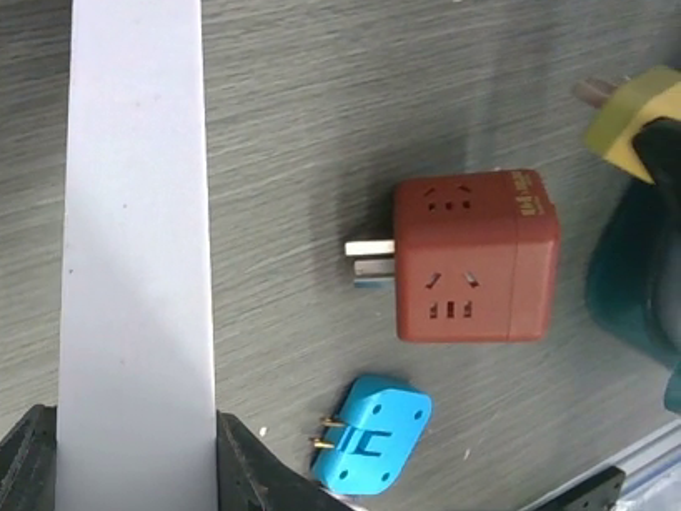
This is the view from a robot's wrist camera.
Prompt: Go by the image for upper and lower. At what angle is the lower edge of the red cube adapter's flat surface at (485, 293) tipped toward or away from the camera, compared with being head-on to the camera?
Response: Away by 32 deg

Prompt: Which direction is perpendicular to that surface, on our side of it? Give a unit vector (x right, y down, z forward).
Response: (-0.05, 0.48, -0.87)

